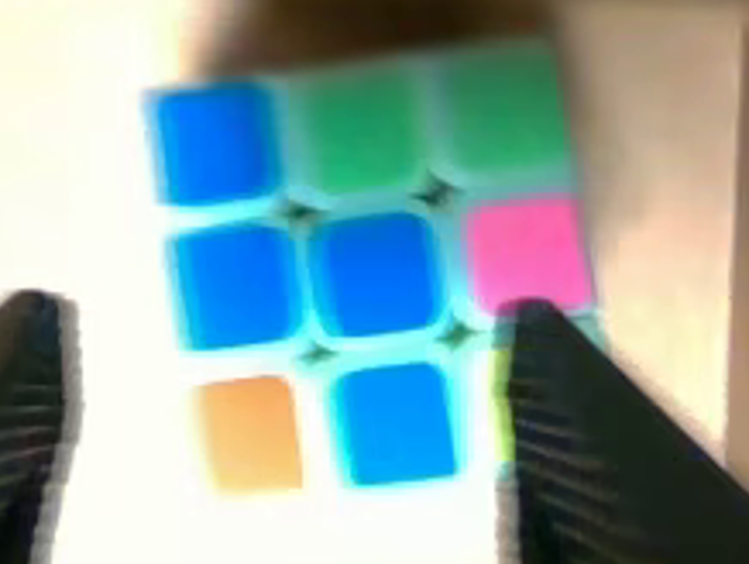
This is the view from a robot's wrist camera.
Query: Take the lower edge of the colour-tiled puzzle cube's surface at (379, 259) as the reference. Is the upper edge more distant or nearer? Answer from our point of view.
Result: nearer
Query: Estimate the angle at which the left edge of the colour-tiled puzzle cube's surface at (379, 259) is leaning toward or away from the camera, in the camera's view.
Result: 6° toward
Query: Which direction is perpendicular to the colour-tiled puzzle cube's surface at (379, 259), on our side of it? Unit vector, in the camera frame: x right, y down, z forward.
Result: (0.09, 0.20, -0.98)
